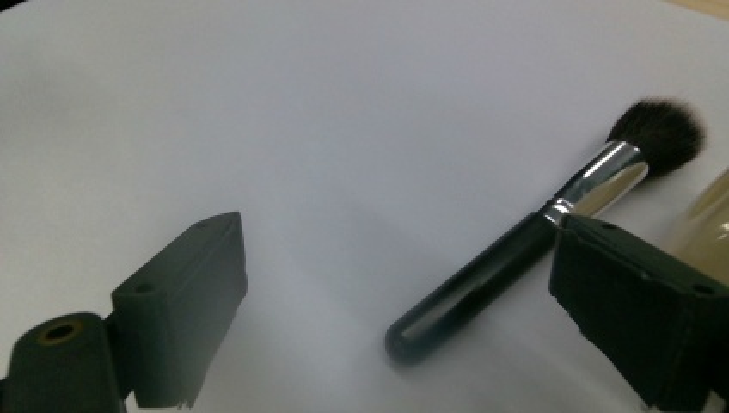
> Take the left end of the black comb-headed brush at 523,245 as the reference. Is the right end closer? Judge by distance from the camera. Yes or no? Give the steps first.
Ends: right 687,107; left 391,356
Axis, left to right (right, down, forward): (0.80, -0.57, 0.20)
Result: No
